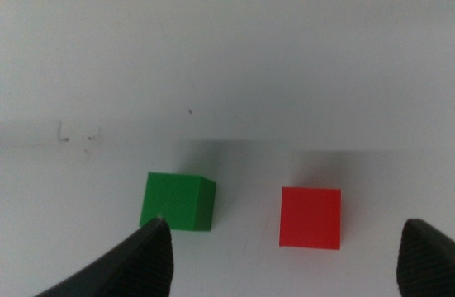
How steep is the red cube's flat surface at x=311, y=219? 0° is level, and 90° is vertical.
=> 3 degrees
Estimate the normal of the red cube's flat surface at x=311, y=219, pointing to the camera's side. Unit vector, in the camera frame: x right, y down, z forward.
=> x=-0.28, y=-0.25, z=-0.93
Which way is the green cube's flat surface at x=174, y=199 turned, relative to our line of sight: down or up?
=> up
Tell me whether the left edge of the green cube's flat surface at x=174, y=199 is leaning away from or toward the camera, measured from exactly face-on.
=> away
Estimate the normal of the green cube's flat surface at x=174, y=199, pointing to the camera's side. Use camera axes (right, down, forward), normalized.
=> x=-0.23, y=-0.26, z=-0.94
